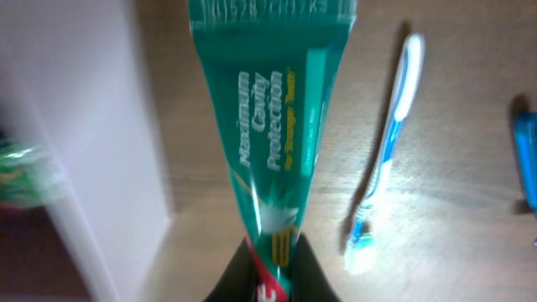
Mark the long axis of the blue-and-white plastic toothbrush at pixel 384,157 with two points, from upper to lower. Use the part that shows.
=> 421,34 and 350,273
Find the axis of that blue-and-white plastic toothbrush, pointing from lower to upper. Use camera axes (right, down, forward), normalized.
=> (0.04, -0.86, -0.50)
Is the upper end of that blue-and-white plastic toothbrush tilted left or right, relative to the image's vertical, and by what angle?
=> 17 deg right
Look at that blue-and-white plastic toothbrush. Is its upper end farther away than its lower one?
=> no
